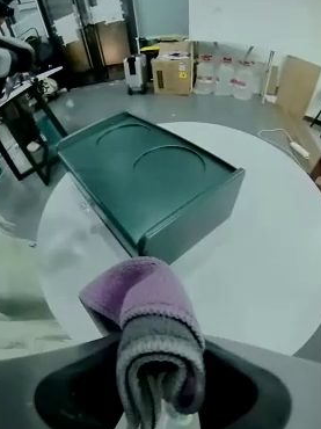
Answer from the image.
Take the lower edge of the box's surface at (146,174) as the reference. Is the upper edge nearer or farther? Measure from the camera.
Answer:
Farther.
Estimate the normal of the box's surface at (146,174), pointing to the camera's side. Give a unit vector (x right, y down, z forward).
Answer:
(-0.09, -0.59, -0.80)
